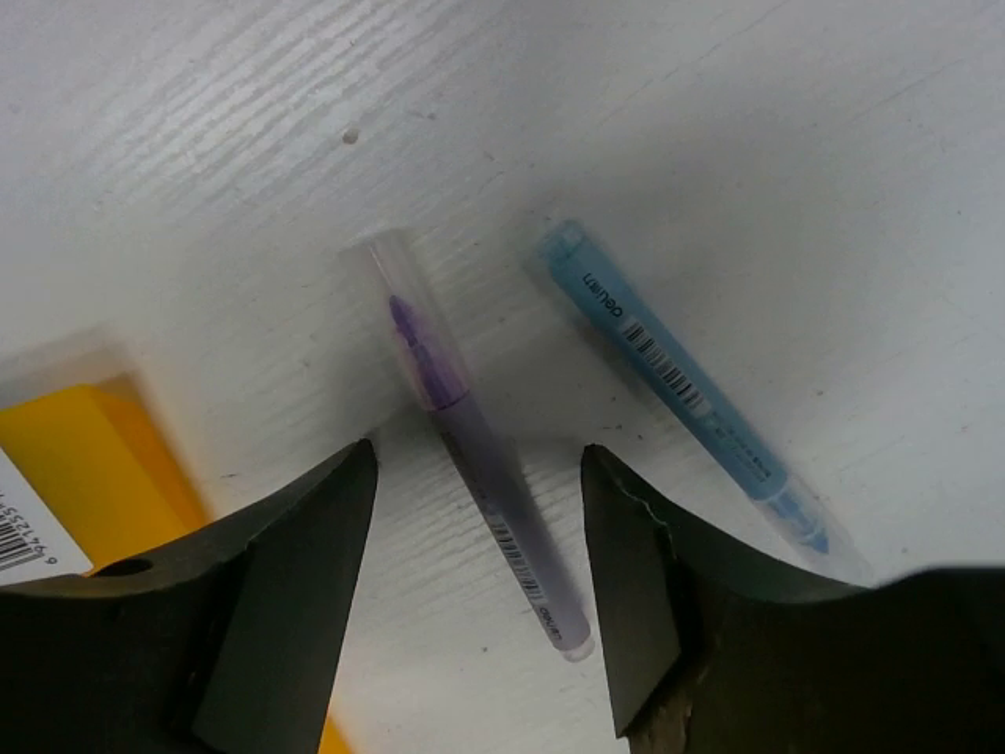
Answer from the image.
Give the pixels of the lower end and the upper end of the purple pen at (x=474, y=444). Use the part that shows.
(x=583, y=658) and (x=371, y=239)

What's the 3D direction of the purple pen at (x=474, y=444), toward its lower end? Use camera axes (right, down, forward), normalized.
(0.40, 0.86, 0.32)

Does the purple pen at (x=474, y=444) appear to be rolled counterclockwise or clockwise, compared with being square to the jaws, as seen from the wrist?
Counterclockwise

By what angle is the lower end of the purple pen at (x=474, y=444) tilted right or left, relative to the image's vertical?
Right by 27°

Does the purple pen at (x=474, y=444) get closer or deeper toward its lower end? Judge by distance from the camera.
Deeper

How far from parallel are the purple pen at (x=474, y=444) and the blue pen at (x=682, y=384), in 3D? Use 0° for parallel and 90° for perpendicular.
19°

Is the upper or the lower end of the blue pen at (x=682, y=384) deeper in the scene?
The lower end

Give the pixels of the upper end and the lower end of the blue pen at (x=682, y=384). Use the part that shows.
(x=550, y=233) and (x=828, y=553)

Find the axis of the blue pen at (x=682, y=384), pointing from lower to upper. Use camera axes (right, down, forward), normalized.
(-0.68, -0.67, -0.32)

